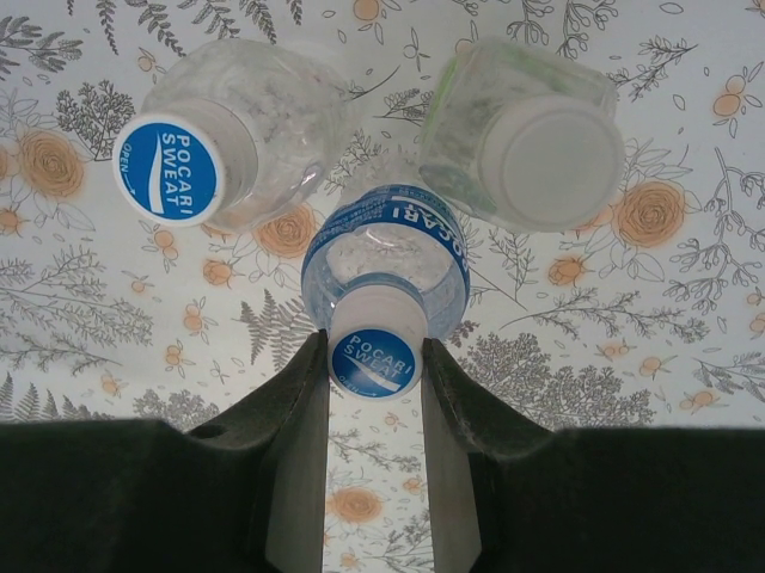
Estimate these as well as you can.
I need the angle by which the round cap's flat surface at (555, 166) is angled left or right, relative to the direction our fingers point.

Left by 6 degrees.

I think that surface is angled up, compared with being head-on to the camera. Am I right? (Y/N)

N

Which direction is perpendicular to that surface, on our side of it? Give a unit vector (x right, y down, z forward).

x=-0.10, y=0.43, z=-0.90

